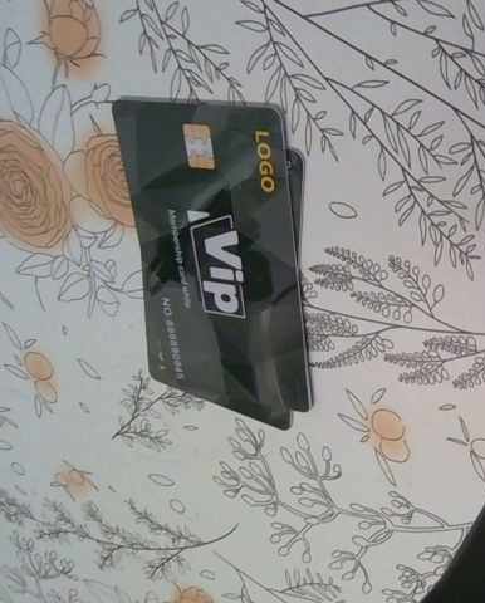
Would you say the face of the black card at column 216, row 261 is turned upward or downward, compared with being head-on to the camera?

downward

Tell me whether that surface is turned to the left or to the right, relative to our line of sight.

to the left

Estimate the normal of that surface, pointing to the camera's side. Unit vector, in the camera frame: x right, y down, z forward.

(-0.68, 0.31, -0.67)

